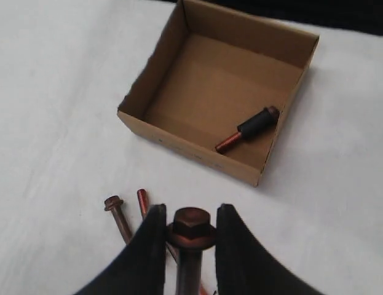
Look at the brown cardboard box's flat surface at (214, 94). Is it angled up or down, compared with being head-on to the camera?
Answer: up
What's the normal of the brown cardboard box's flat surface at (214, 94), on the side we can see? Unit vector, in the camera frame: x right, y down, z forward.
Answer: (-0.12, -0.29, -0.95)
